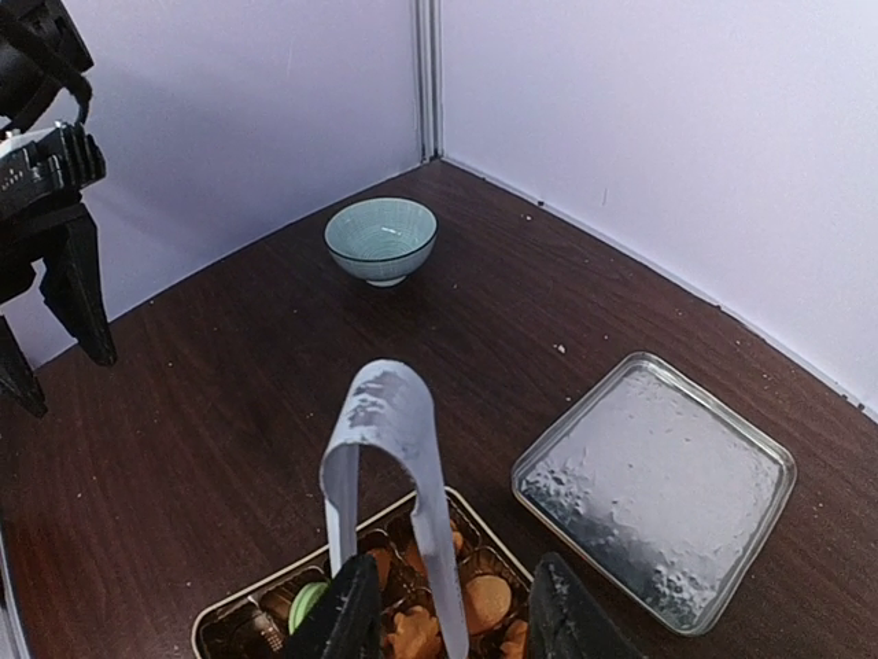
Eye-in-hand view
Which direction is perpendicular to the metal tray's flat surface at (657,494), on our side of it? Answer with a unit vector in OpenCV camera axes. [-0.02, -0.69, -0.72]
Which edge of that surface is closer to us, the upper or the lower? lower
